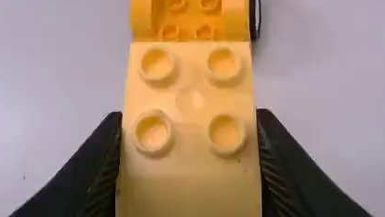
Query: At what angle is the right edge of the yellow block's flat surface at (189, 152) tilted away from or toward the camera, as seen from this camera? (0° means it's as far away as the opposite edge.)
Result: toward the camera by 3°
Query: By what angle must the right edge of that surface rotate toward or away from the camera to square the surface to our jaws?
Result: turn it away from the camera by 2°
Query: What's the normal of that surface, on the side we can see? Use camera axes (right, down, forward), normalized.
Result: (-0.05, -0.15, -0.99)
